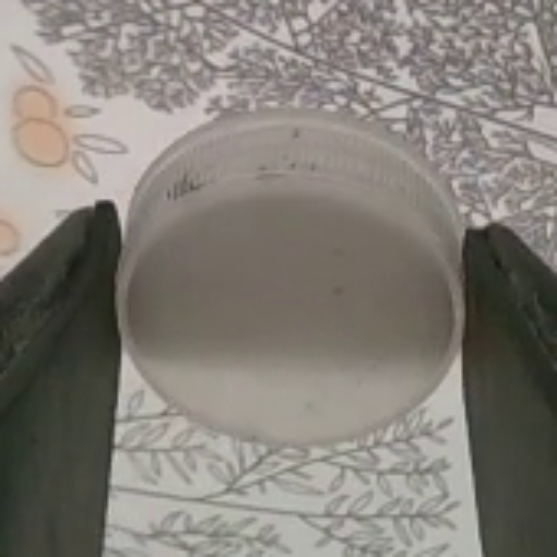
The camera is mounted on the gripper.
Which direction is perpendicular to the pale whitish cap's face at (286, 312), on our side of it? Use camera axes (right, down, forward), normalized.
x=-0.03, y=0.62, z=-0.79
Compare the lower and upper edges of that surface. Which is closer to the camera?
Upper.
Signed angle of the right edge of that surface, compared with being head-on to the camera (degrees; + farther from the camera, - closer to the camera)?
-2
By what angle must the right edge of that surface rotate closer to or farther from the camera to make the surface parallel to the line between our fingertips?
0°.
